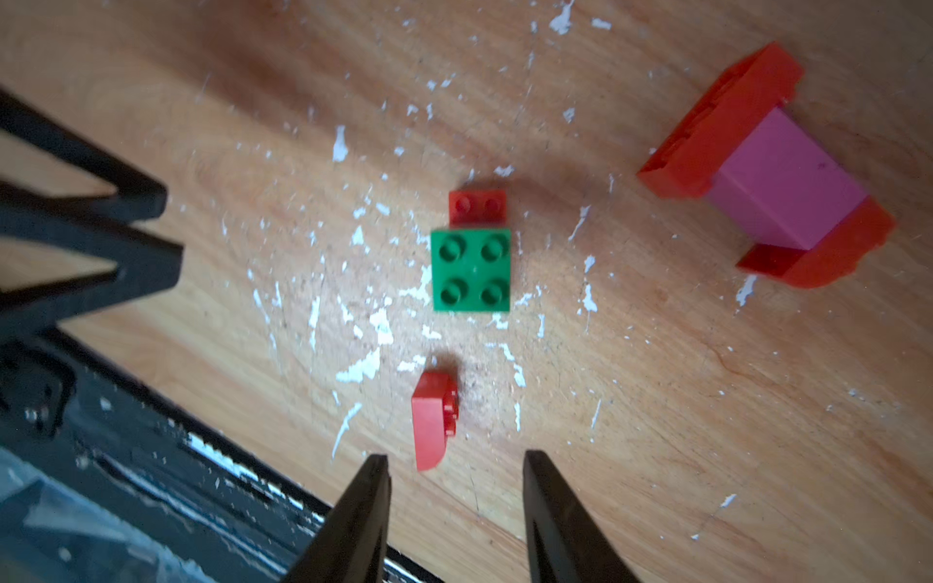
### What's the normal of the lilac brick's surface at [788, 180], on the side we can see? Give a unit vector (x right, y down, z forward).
(-0.09, 0.23, -0.97)

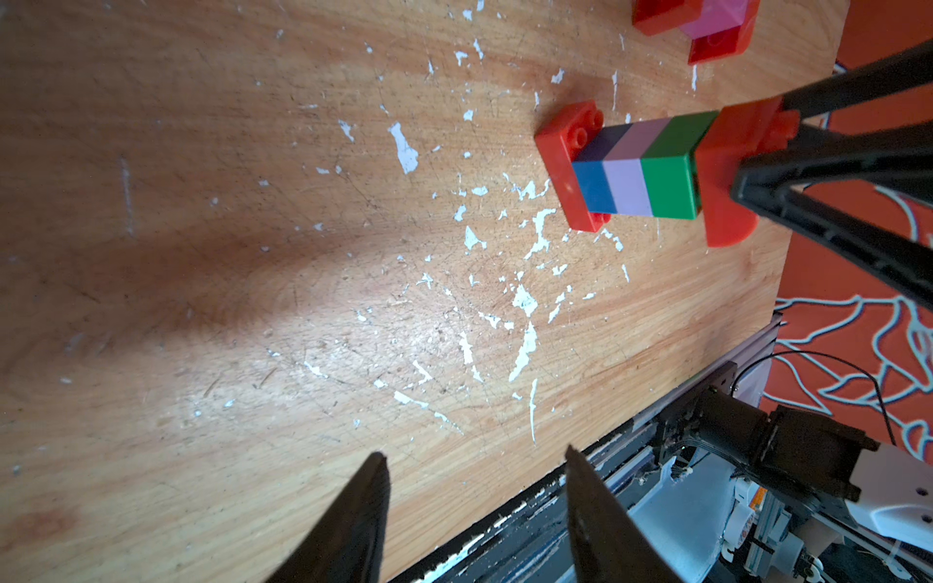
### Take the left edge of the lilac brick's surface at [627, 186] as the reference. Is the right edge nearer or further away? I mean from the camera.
Nearer.

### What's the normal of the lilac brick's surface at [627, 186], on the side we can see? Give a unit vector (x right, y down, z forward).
(-0.66, 0.67, -0.33)

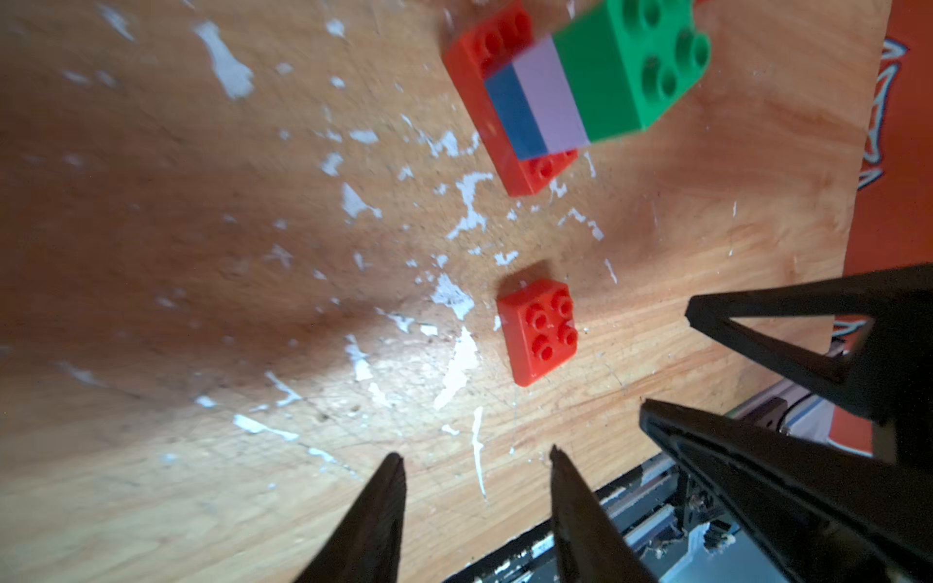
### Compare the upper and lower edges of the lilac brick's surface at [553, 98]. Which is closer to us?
The upper edge.

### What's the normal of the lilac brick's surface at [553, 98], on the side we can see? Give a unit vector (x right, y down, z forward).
(-0.74, 0.62, -0.26)

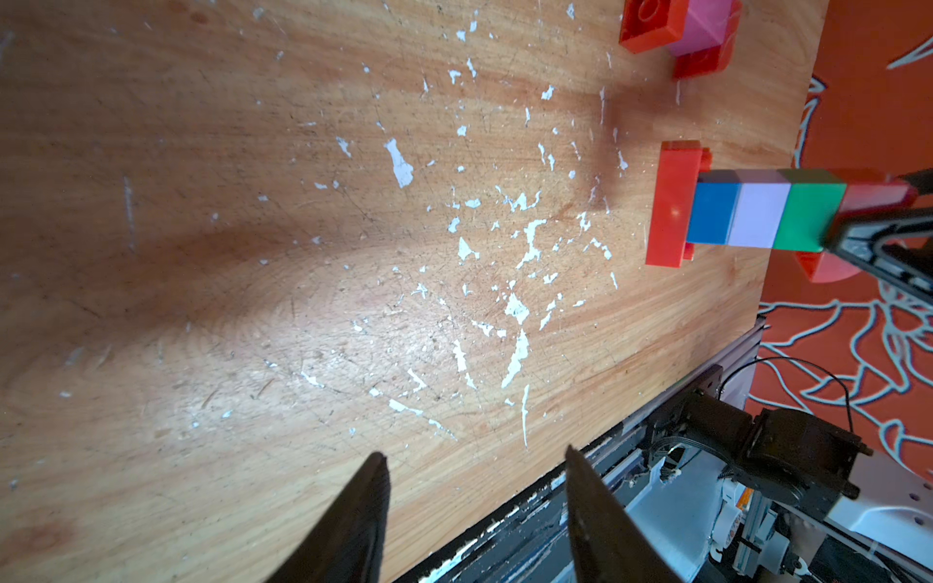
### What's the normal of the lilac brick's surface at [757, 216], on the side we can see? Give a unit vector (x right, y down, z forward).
(-0.42, 0.50, -0.76)

